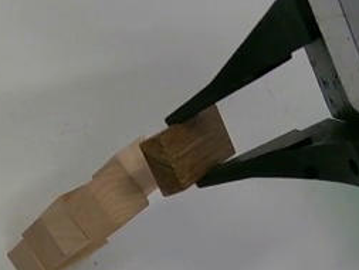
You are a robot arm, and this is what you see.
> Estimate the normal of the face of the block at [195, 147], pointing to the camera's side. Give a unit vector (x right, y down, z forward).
(0.73, -0.31, -0.61)
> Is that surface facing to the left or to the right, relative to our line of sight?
Right
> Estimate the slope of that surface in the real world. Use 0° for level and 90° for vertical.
13°
